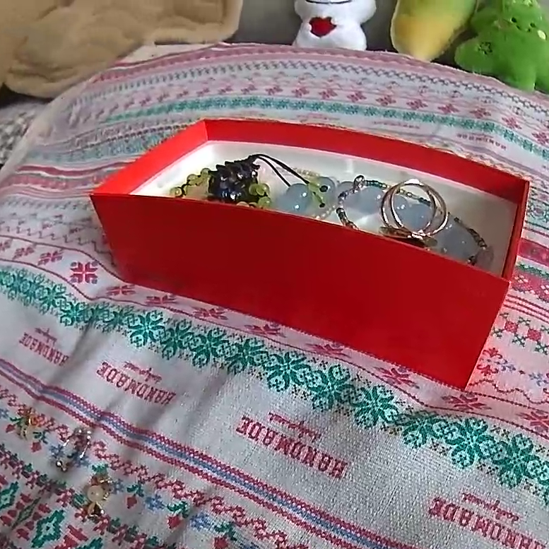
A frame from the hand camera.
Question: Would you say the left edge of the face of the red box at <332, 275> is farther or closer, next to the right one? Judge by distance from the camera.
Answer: Farther

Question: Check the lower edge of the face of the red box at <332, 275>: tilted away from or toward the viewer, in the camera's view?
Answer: Away

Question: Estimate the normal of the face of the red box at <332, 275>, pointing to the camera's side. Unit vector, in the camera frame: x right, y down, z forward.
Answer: (-0.48, 0.57, -0.67)

